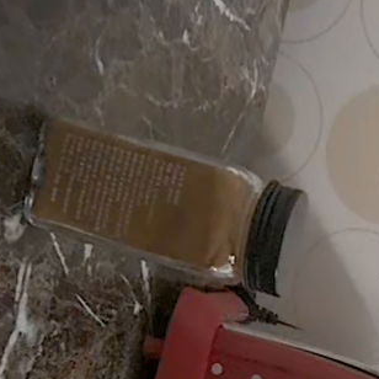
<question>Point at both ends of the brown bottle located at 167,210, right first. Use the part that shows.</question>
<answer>288,252 and 36,165</answer>
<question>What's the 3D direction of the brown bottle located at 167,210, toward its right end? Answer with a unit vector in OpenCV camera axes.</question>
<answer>x=0.91, y=0.27, z=-0.31</answer>
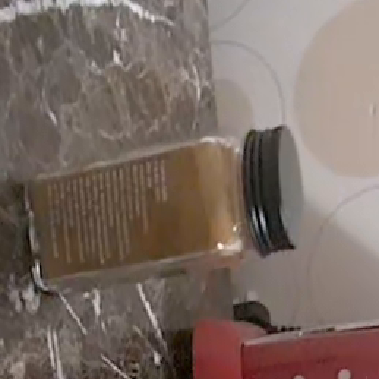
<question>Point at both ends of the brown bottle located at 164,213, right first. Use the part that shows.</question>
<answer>301,186 and 31,239</answer>
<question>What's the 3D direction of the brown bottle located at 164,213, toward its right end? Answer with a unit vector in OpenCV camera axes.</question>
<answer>x=0.95, y=-0.15, z=-0.27</answer>
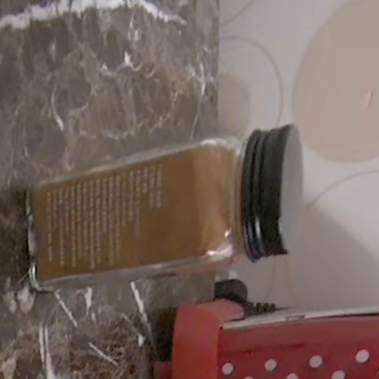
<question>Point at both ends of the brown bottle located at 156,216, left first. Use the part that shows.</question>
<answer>28,239 and 300,189</answer>
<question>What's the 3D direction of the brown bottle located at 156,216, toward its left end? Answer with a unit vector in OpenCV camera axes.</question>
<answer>x=-0.96, y=0.09, z=0.27</answer>
